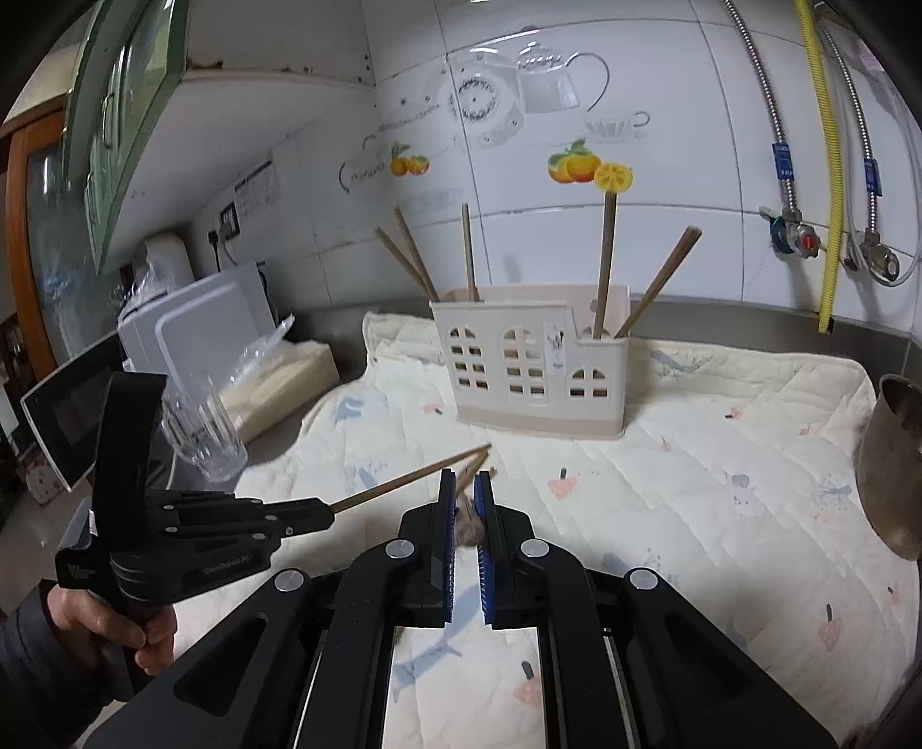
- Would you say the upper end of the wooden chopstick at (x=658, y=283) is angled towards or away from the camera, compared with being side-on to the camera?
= towards
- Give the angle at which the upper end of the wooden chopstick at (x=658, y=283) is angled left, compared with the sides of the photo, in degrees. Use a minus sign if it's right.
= -36
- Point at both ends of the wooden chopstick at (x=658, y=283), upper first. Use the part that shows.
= (x=697, y=227) and (x=617, y=339)
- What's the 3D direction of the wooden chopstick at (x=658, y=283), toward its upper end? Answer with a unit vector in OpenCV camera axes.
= [0.14, -0.52, -0.84]
